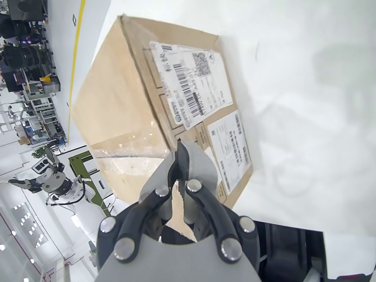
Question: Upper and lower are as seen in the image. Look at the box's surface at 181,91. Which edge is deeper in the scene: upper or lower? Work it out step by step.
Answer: Normal (right, down, forward): x=0.67, y=-0.07, z=-0.74
Result: Upper

